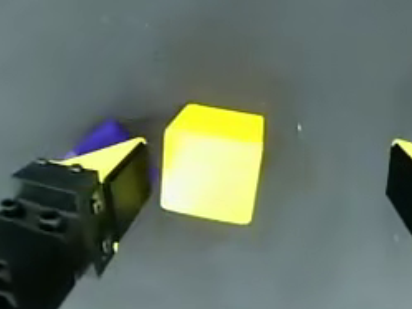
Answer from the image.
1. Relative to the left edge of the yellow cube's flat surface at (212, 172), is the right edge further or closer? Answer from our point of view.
Closer
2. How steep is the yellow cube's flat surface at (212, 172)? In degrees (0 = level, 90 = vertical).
2 degrees
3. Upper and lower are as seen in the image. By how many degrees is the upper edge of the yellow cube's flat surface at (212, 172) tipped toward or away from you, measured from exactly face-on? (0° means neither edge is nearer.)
Toward by 24 degrees
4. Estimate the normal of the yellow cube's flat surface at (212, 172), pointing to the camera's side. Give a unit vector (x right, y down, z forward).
x=-0.16, y=0.36, z=-0.92
